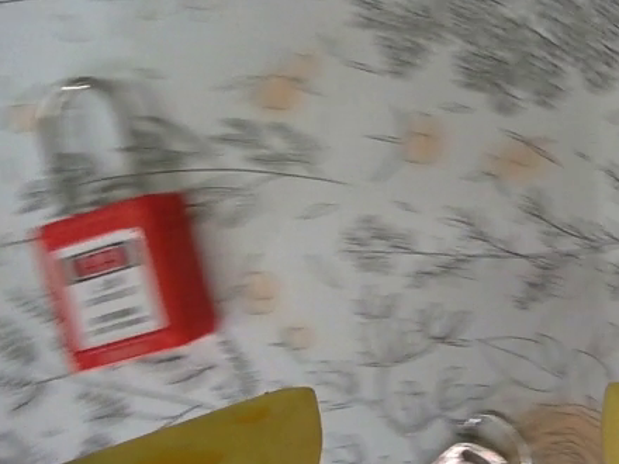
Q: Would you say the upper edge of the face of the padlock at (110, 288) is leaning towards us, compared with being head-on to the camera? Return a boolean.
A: True
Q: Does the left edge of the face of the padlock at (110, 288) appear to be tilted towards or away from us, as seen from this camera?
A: Away from us
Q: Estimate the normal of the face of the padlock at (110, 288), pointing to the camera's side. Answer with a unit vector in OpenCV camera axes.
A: [-0.37, 0.10, -0.92]
